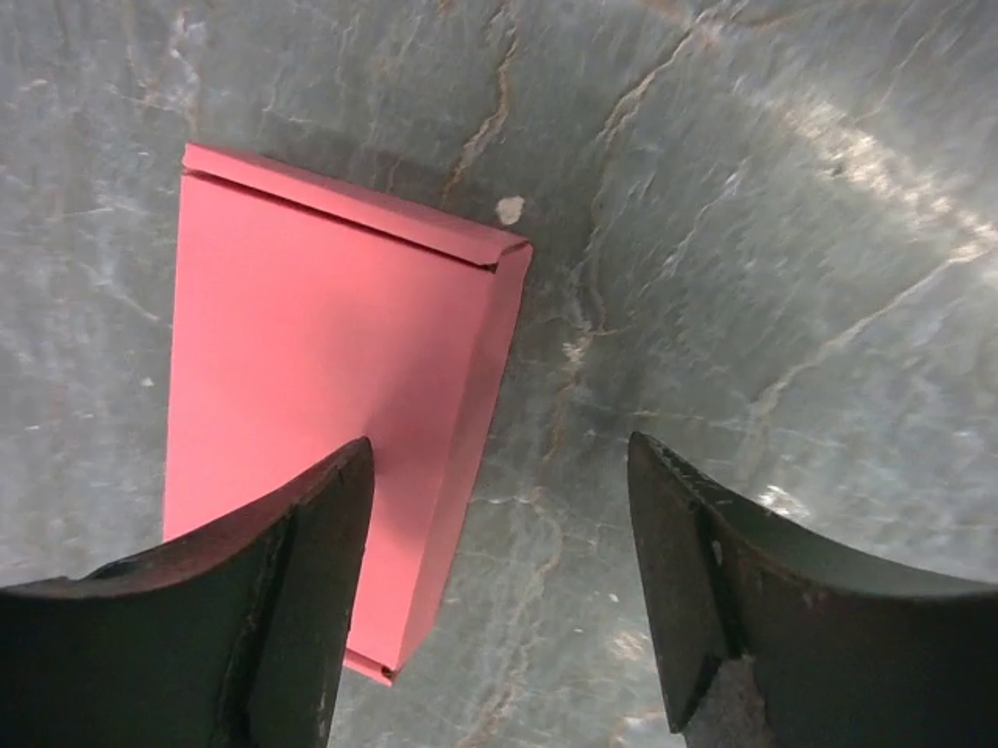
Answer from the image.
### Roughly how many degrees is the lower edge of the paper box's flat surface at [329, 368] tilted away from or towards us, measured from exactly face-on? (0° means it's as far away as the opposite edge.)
Away from us by 21°

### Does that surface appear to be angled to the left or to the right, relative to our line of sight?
To the left

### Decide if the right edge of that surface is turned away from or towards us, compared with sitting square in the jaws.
Towards us

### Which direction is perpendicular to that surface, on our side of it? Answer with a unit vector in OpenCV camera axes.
x=-0.30, y=0.31, z=-0.90

